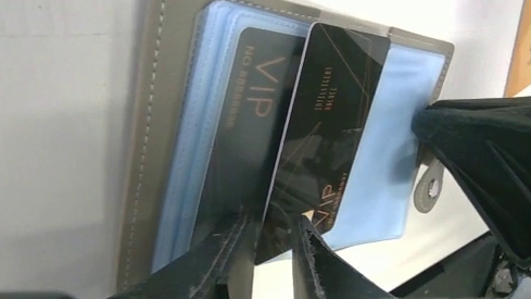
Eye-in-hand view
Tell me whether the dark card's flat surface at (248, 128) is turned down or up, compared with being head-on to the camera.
down
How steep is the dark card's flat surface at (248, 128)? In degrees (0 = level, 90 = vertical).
4°
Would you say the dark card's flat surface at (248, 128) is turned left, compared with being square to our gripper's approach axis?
no
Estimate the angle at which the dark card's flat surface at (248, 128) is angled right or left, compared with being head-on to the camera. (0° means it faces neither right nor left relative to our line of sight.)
right by 34°
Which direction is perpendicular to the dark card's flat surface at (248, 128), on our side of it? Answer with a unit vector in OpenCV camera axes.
(0.55, 0.39, -0.74)
